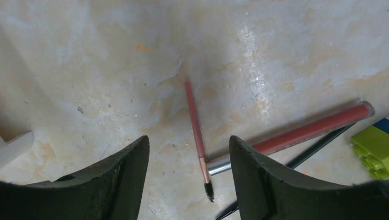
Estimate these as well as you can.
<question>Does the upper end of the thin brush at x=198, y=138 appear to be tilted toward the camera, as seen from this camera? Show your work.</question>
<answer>Ends: upper x=186, y=80; lower x=211, y=202
Axis, lower to upper (right, down, forward): (-0.18, -0.92, -0.34)
Result: yes</answer>
